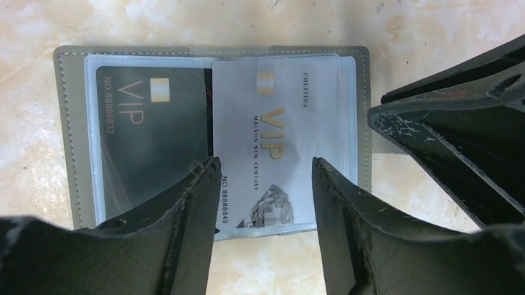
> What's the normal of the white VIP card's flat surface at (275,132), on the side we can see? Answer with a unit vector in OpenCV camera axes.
(0.19, 0.15, -0.97)
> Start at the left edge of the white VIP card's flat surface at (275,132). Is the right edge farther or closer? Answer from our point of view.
farther
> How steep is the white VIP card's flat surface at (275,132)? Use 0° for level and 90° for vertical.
0 degrees
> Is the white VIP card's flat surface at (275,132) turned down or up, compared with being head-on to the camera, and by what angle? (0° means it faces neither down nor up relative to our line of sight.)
6 degrees down
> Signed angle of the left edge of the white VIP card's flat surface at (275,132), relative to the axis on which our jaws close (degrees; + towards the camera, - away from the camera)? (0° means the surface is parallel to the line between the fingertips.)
11
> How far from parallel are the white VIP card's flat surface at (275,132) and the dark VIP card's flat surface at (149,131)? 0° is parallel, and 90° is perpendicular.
4 degrees
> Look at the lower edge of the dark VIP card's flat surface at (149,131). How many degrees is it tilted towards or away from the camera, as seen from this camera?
6 degrees away from the camera
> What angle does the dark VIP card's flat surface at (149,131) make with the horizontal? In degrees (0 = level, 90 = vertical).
3 degrees
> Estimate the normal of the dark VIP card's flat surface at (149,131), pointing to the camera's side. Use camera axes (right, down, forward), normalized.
(0.25, 0.15, -0.96)
